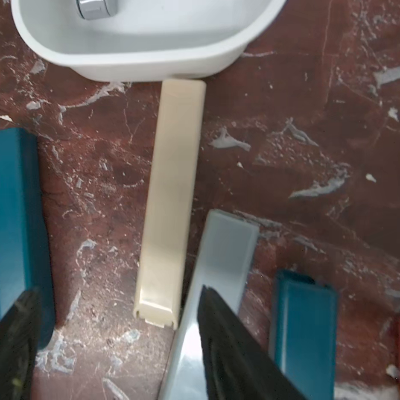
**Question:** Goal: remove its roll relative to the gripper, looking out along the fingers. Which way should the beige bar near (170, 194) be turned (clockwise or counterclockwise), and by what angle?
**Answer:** turn it 10 degrees counterclockwise

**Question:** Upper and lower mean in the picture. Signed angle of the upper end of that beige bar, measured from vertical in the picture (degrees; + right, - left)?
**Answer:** 8

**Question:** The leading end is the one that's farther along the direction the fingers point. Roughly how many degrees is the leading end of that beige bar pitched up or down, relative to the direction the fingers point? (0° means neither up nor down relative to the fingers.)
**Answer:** 59 degrees up

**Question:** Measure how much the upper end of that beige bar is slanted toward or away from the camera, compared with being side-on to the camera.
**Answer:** 4 degrees toward the camera

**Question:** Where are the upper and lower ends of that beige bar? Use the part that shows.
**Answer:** (186, 79) and (151, 323)

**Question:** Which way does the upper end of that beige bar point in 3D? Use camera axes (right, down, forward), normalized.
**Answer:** (0.16, -0.99, -0.06)

